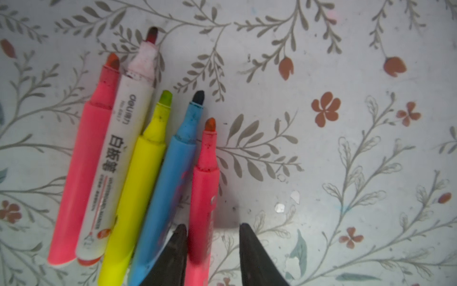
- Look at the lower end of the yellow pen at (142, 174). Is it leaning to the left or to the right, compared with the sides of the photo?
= left
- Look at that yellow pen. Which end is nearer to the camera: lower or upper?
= upper
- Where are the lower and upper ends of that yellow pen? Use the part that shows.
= (108, 285) and (168, 91)
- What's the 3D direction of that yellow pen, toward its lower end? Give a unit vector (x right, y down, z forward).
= [-0.37, 0.92, 0.13]
